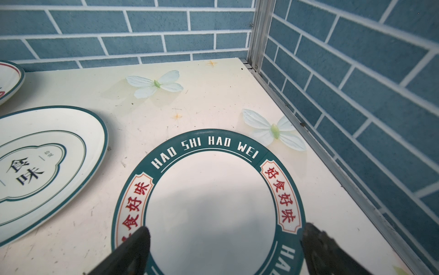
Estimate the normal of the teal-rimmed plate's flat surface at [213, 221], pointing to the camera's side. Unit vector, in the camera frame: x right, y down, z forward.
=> (0.06, -0.69, -0.72)
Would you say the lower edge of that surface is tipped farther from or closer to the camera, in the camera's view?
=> Closer
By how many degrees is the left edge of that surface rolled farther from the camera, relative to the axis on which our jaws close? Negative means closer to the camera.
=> -4
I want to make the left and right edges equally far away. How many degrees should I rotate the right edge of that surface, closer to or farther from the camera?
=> Turn it closer to the camera by 2°
